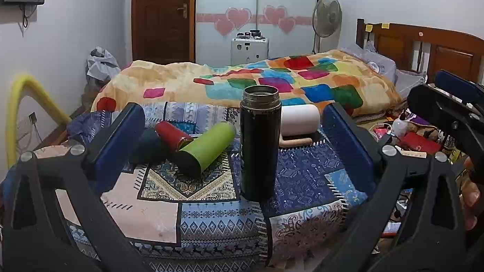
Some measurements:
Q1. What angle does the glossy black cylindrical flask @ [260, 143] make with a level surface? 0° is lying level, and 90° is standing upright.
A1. 87 deg

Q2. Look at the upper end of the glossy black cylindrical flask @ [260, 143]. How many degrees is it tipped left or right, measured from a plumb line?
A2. Right by 1 deg

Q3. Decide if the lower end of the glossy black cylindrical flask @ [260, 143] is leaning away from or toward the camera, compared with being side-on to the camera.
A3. Away from the camera

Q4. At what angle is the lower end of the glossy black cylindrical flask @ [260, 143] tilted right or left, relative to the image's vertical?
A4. Left by 4 deg

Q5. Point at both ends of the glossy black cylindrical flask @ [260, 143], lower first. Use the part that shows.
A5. [256, 201] and [263, 85]

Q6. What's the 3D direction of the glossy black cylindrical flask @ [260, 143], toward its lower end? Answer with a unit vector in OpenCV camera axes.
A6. x=-0.02, y=0.88, z=0.47

